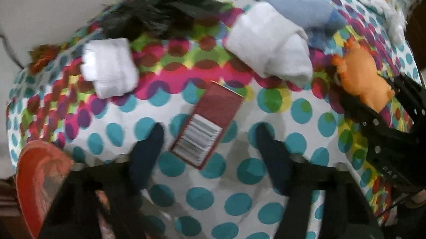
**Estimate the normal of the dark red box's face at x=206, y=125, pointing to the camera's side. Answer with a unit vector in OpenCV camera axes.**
x=-0.02, y=-0.11, z=-0.99

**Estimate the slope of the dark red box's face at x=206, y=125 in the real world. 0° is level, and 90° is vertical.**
1 deg

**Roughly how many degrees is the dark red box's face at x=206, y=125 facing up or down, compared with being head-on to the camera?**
4 deg up

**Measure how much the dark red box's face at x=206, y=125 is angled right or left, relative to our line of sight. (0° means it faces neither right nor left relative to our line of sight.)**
4 deg left

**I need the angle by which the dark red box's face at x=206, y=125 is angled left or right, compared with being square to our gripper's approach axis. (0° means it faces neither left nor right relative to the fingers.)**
4 deg left

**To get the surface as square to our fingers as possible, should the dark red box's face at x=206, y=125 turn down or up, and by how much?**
turn it 34 deg down

